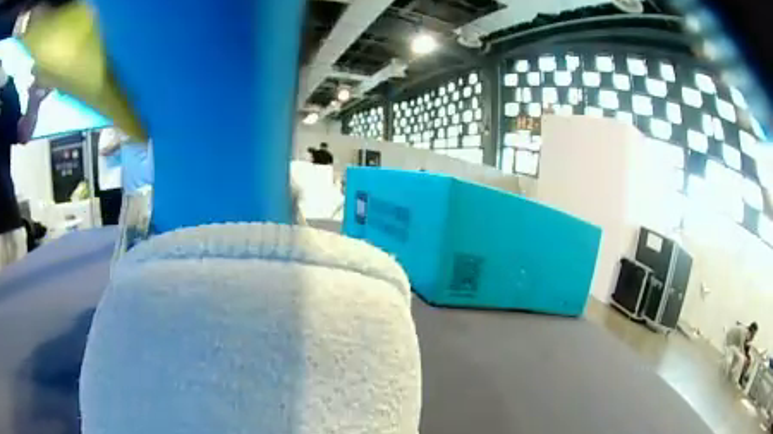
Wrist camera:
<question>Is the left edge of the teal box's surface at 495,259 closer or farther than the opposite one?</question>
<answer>closer</answer>
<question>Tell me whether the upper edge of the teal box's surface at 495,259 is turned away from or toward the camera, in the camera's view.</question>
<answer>toward</answer>
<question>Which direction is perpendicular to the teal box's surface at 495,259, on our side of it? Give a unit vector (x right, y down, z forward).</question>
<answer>[0.39, 0.16, -0.91]</answer>
